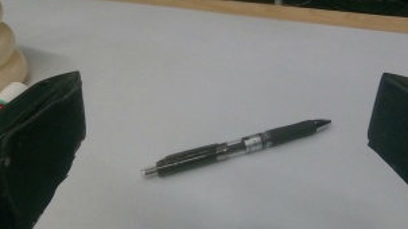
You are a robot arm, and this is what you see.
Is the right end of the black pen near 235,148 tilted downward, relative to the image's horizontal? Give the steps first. Ends: right 331,122; left 141,172
Result: no
